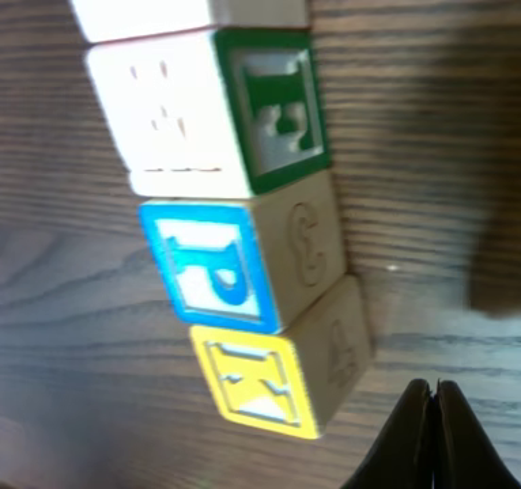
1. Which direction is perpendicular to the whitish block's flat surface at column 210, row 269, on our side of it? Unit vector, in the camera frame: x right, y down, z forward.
(-0.60, 0.40, -0.69)
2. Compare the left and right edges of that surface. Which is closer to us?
right
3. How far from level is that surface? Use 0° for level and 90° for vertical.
1°
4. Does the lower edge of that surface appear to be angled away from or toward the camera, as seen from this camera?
away
